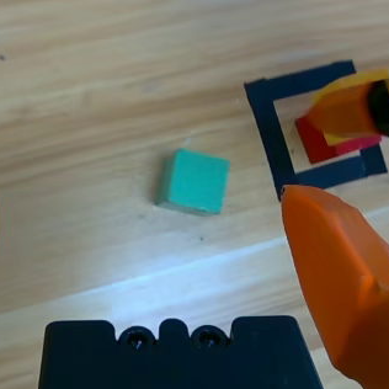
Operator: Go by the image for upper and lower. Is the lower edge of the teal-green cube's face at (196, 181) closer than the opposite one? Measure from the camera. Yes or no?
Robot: Yes
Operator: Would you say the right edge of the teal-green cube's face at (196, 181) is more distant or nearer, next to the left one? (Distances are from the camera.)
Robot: More distant
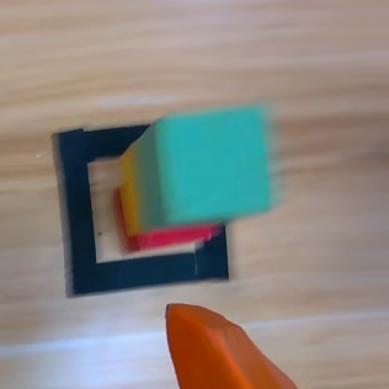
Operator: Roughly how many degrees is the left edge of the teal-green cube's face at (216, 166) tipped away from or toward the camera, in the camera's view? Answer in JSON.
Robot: {"direction": "toward", "degrees": 23}
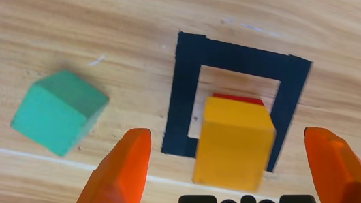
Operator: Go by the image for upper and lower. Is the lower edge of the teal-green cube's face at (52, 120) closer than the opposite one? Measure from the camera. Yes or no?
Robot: No
